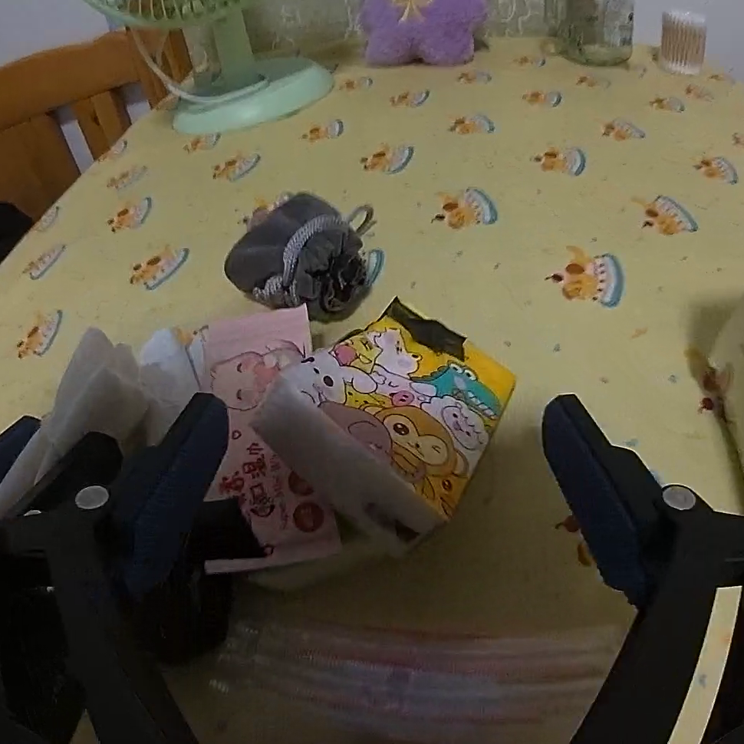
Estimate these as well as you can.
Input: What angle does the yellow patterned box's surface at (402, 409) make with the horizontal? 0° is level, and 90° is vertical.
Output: 34°
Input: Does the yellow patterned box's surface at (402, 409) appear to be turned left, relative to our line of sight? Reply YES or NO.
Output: NO
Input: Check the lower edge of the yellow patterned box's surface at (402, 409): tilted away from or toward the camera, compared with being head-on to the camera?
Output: Toward
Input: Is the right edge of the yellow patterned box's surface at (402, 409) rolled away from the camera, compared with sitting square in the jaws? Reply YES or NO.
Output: YES
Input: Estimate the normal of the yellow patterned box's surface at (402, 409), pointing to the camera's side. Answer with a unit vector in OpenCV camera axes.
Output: (0.41, -0.68, -0.61)
